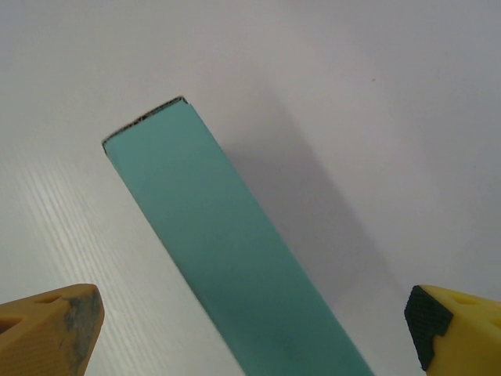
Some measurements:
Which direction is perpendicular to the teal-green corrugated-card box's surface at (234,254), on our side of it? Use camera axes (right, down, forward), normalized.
x=0.06, y=-0.14, z=-0.99
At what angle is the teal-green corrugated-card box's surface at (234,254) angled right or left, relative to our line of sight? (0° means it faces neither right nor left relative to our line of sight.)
1 degree right
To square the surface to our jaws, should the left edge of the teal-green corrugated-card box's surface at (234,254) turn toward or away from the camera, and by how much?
Turn it 4 degrees away from the camera
